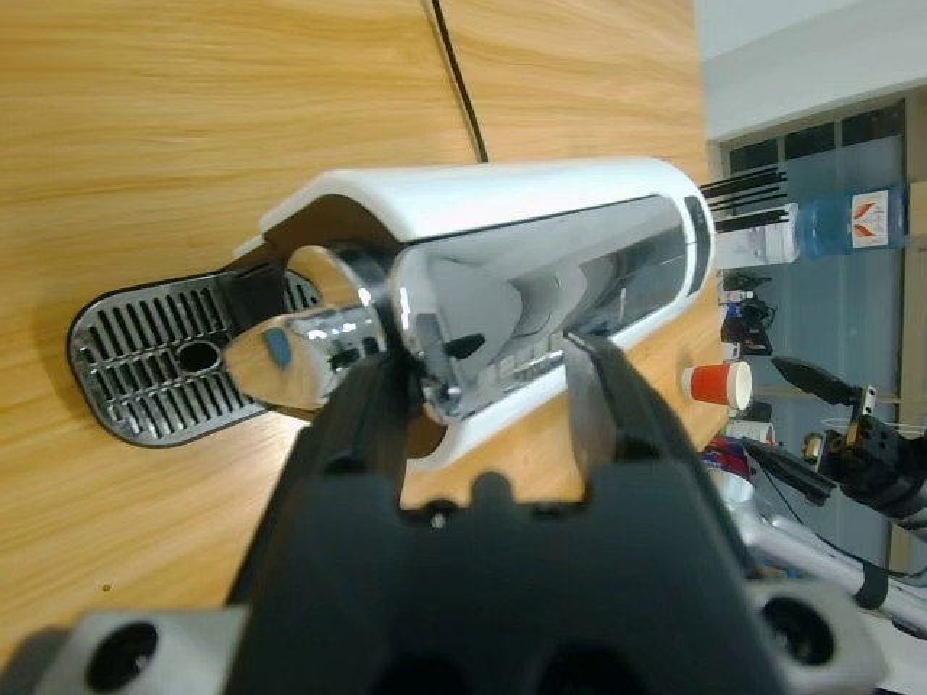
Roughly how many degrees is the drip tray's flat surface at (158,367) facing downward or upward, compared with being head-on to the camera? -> down by 4 degrees
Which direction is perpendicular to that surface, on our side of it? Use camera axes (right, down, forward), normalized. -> [0.68, 0.03, -0.74]
